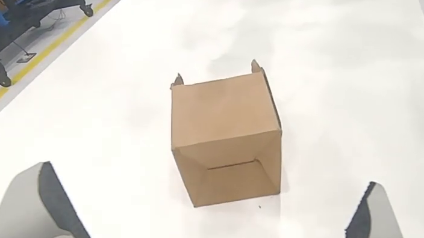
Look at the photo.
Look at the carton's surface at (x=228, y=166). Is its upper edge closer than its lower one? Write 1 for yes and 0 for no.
1
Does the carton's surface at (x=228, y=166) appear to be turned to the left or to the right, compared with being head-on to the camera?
right
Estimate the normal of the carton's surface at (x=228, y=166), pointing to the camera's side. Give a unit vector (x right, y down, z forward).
x=0.07, y=0.64, z=-0.77
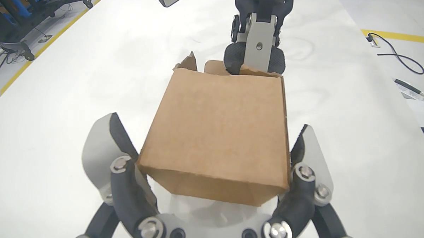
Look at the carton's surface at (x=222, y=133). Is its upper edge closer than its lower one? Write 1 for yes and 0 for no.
0
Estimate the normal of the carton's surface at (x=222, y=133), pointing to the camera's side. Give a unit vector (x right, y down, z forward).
x=-0.02, y=-0.54, z=-0.84
